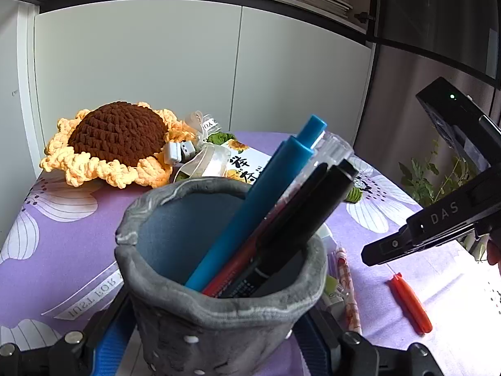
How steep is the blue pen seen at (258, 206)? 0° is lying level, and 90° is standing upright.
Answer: 59°
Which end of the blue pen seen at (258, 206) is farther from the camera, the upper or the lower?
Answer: the lower end
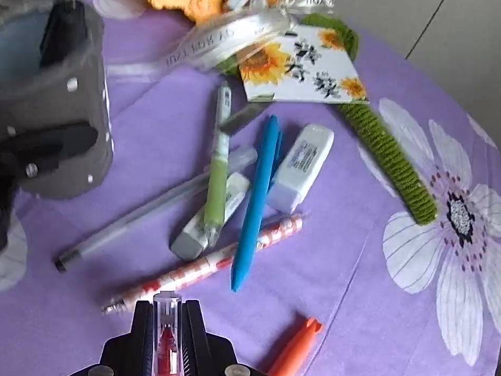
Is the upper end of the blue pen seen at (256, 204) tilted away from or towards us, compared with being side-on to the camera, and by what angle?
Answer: away from us by 40°
